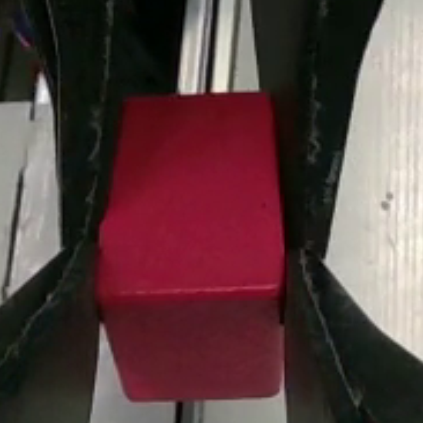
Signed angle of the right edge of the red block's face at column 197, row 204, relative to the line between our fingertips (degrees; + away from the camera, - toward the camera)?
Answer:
-2
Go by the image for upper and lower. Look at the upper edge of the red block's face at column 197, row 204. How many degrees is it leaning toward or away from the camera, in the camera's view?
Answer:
Away from the camera by 34 degrees
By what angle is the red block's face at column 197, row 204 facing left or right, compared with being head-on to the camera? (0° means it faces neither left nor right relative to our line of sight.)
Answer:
Left by 4 degrees
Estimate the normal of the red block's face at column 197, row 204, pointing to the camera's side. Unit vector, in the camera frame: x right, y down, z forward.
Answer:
[-0.05, -0.56, -0.83]
